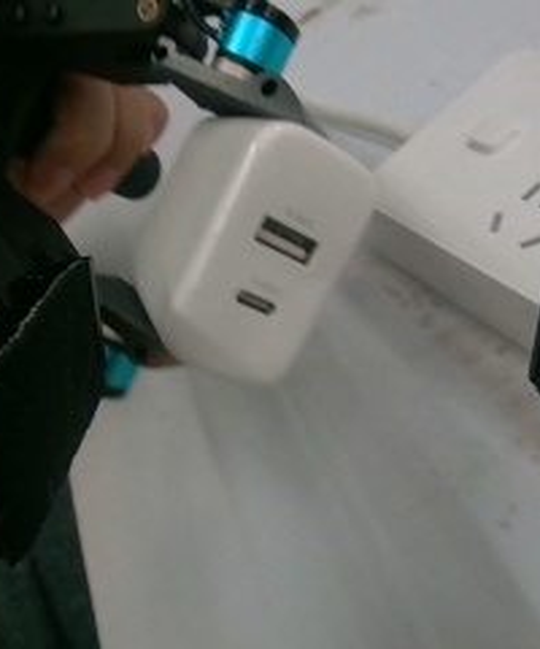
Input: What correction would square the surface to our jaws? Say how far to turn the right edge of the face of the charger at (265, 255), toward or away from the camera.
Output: Turn it toward the camera by 11°
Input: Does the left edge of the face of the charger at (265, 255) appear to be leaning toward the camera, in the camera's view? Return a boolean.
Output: True
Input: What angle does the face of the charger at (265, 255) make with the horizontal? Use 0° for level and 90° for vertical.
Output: 64°
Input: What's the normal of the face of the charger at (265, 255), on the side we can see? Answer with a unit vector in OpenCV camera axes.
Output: (0.20, 0.24, -0.95)
